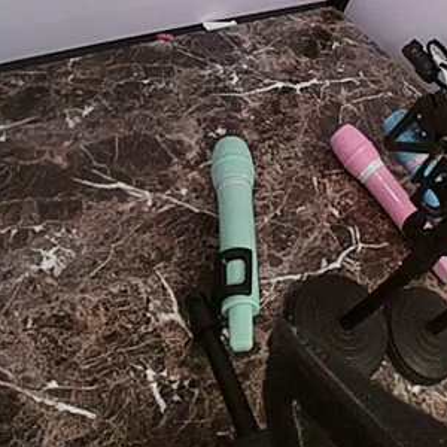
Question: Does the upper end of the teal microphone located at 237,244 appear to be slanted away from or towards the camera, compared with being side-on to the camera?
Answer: away

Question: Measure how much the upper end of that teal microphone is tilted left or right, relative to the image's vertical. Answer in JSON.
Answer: {"direction": "left", "degrees": 3}

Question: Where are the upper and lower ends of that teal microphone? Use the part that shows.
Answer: 229,137 and 239,351

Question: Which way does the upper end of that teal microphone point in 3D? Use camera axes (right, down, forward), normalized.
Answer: [-0.04, -0.78, 0.62]

